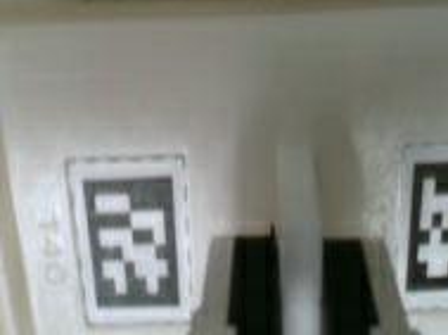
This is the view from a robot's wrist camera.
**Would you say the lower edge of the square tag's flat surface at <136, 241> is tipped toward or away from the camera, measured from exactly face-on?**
Away from the camera

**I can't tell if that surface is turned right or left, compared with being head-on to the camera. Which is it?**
Left

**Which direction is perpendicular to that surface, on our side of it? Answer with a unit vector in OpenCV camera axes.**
(-0.12, 0.47, -0.87)

